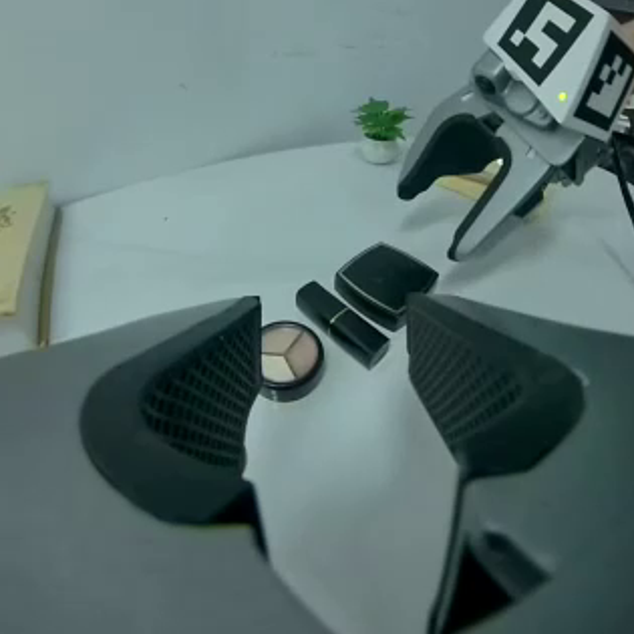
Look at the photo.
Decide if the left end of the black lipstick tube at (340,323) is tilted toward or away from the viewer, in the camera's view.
away from the viewer
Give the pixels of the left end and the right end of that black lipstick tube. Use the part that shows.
(301,288) and (381,358)
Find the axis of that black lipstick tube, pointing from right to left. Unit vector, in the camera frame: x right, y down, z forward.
x=-0.67, y=-0.62, z=0.41
